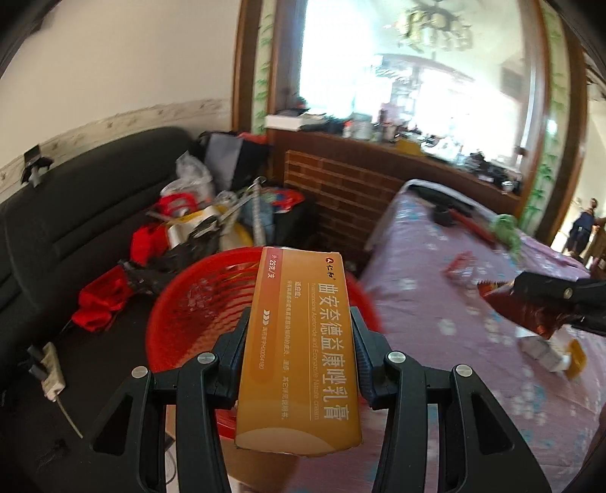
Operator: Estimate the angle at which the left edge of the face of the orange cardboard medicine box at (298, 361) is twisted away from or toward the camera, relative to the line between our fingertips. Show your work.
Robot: Normal (right, down, forward): [0.16, -0.78, -0.61]
Line between the fingertips: [1.00, 0.01, 0.02]
Result: Toward the camera by 8°.
